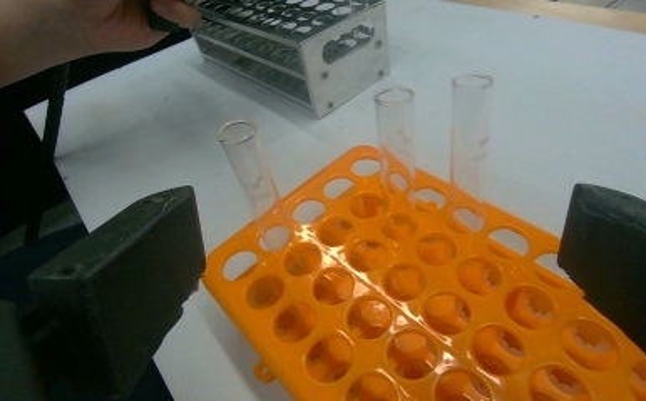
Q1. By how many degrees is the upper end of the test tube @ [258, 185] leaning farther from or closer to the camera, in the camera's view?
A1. Closer to the camera by 42°.

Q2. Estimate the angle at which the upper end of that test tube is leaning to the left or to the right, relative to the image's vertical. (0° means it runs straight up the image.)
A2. To the left by 21°.

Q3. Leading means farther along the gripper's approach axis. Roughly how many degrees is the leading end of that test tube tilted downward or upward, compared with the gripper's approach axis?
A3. Downward by 61°.

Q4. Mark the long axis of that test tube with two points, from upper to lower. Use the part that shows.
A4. [232, 121] and [282, 247]

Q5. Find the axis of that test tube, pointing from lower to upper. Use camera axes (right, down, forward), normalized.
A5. x=-0.15, y=-0.69, z=-0.71

